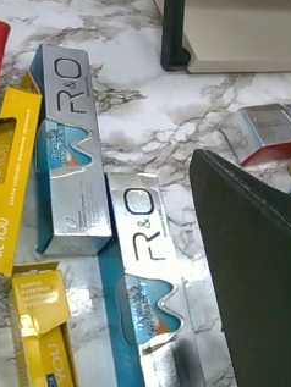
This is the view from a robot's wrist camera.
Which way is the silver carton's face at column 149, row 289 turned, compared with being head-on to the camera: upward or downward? upward
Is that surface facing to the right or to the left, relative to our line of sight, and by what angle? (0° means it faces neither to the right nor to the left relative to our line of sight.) 25 deg to the right
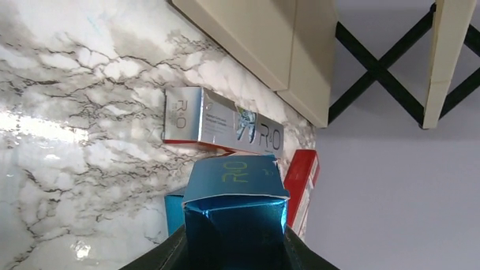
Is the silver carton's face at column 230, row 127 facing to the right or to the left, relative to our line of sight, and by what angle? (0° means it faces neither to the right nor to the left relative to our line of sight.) 58 deg to the right
